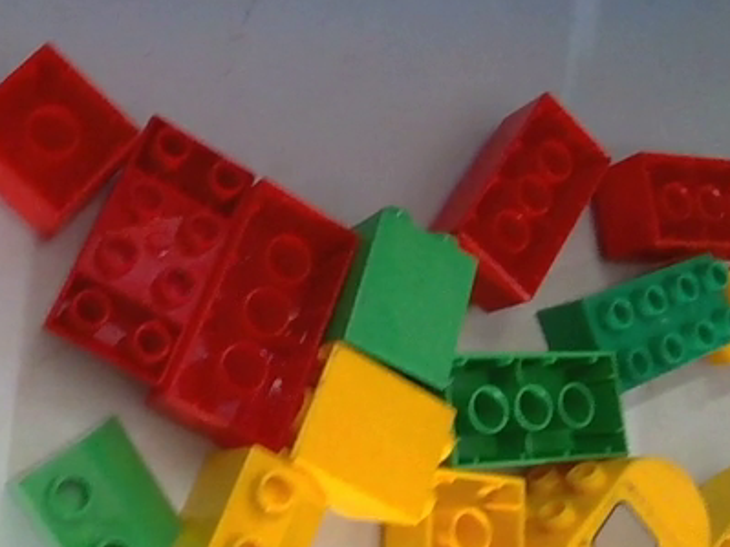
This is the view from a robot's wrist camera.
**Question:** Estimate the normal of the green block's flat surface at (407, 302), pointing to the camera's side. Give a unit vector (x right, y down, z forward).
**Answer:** [0.54, -0.26, -0.80]

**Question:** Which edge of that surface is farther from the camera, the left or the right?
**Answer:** The right edge.

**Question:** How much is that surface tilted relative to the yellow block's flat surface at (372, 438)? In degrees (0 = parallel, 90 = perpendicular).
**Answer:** 2 deg.

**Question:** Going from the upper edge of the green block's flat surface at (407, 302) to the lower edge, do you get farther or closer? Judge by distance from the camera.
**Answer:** Closer.

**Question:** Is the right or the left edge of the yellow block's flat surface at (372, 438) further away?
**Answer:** The right edge.

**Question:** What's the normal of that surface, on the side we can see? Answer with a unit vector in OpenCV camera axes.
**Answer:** [0.54, -0.23, -0.81]

